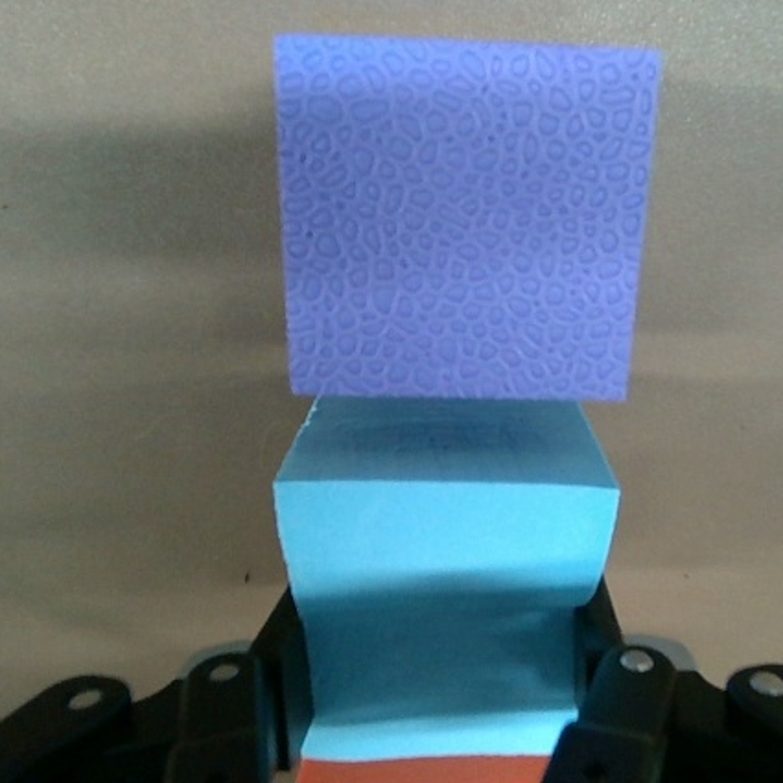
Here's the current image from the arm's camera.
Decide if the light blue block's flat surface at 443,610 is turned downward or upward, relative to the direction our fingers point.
Down
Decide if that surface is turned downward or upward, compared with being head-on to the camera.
Down
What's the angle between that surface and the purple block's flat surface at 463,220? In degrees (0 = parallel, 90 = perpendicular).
3°
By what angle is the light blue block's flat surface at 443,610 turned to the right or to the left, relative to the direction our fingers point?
3° right
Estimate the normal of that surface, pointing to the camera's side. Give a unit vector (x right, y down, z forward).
x=-0.07, y=0.34, z=-0.94
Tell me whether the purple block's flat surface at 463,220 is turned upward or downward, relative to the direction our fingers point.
Down
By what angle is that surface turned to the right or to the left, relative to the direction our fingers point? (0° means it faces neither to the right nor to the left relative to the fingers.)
2° right
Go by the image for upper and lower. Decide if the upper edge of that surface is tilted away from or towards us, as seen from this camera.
Towards
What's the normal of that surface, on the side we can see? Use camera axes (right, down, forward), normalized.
x=-0.09, y=0.39, z=-0.92
